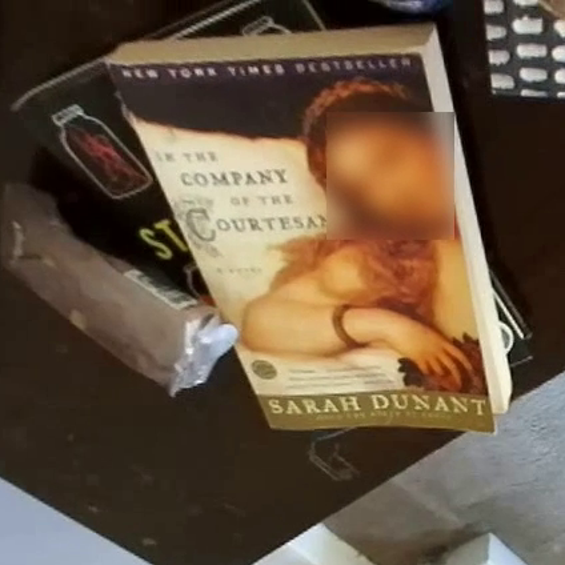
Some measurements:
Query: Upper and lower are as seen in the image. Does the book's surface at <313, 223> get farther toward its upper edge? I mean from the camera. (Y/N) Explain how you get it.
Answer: Normal (right, down, forward): [-0.26, 0.54, -0.80]
Result: N
